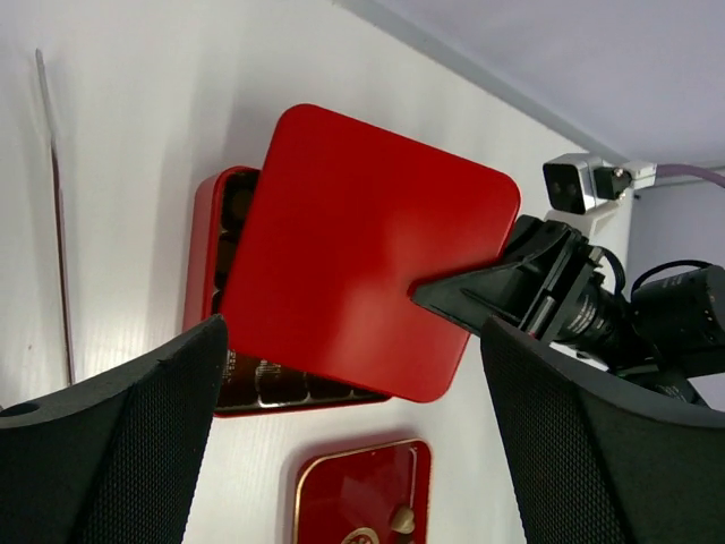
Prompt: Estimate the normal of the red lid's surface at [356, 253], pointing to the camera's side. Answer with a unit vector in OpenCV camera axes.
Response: [0.05, 0.11, -0.99]

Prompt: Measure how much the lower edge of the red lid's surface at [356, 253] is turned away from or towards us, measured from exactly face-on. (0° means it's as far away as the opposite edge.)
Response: 4° away from us

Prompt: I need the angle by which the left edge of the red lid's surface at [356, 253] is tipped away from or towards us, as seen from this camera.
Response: 2° towards us

